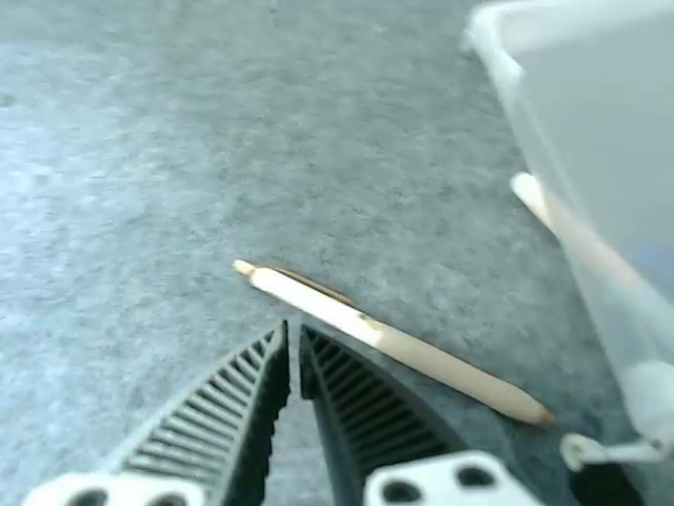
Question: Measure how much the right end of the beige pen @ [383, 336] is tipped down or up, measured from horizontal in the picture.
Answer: 28 deg down

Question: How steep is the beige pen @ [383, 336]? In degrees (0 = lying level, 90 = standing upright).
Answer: 0 deg

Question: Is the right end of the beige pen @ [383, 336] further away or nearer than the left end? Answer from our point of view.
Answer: nearer

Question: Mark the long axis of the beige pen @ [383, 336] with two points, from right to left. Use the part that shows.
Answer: [550, 425] and [235, 259]

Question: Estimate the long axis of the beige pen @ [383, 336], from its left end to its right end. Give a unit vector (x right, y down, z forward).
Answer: x=0.84, y=0.39, z=-0.38

